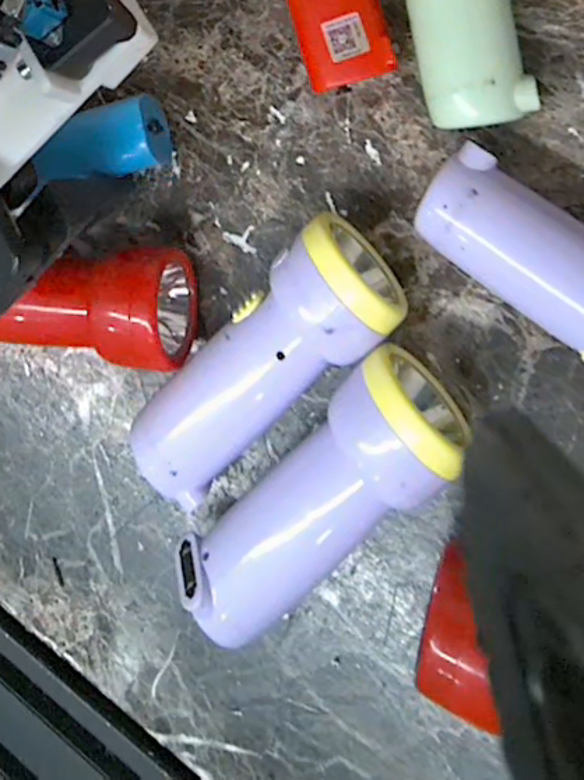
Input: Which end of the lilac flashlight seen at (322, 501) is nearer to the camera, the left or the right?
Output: the right end
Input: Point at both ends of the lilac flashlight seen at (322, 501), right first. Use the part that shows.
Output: (441, 385) and (197, 622)
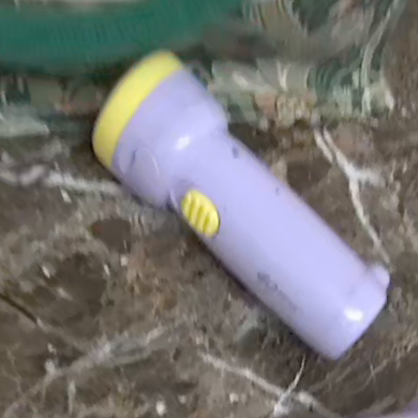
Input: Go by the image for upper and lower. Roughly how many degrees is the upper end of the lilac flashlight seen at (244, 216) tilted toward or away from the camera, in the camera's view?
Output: 6 degrees away from the camera
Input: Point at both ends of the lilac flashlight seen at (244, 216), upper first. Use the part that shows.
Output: (115, 85) and (361, 334)
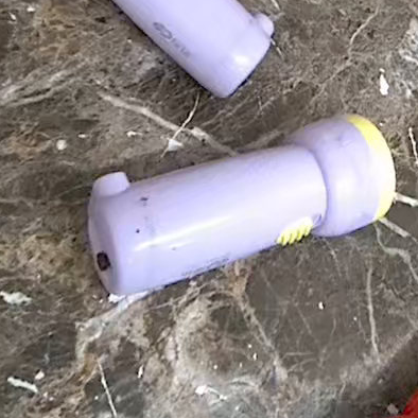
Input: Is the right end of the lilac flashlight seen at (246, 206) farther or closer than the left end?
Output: farther
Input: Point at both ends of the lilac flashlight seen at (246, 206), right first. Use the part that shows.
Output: (393, 160) and (91, 254)
